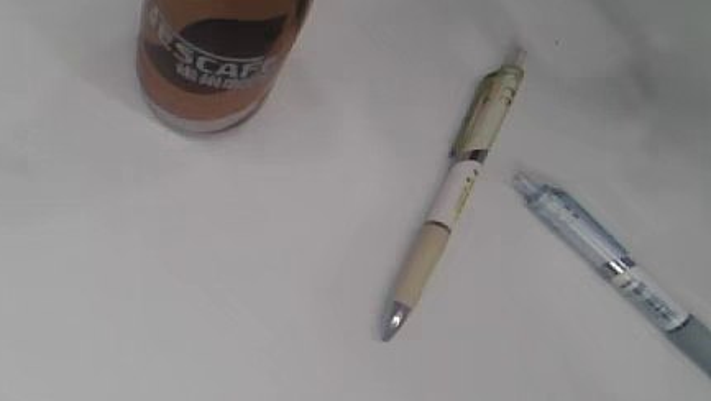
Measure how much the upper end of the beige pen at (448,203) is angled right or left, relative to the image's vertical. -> Right by 24 deg.
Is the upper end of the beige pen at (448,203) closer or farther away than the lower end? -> Farther away.
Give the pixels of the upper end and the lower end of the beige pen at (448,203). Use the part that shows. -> (516,48) and (387,341)
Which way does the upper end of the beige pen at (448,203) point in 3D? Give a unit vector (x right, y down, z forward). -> x=0.37, y=-0.82, z=0.45
